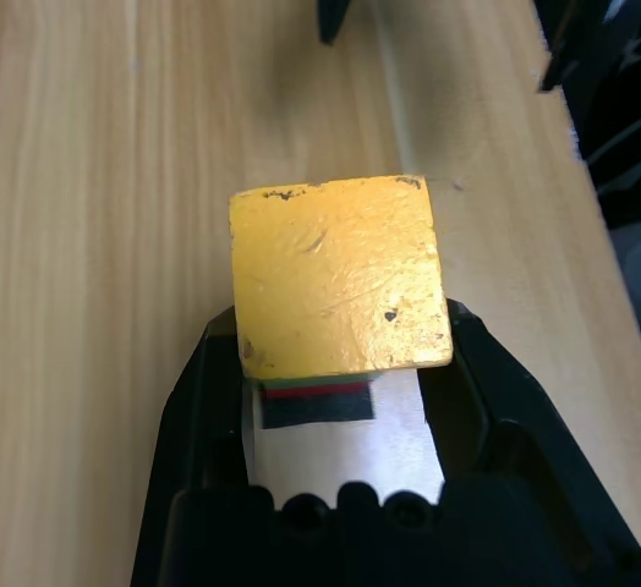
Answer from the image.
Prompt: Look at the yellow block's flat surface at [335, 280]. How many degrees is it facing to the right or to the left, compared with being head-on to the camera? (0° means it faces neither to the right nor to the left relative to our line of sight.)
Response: Right by 3 degrees

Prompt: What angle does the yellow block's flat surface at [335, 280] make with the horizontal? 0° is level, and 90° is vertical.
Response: 7 degrees

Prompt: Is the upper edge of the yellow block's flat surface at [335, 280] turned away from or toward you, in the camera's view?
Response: Away

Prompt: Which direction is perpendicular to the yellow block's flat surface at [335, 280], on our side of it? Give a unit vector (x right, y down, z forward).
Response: (0.02, -0.19, -0.98)

